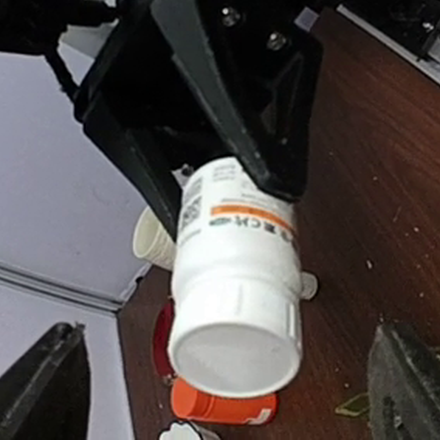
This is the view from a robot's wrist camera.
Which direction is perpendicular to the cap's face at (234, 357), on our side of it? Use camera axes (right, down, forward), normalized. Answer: (-0.08, 0.59, -0.81)
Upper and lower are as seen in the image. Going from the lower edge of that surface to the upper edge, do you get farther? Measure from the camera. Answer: No
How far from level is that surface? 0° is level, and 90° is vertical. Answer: 72°
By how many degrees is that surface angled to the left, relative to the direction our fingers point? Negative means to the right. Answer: 4
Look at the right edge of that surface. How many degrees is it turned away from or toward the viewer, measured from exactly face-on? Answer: Toward by 5°
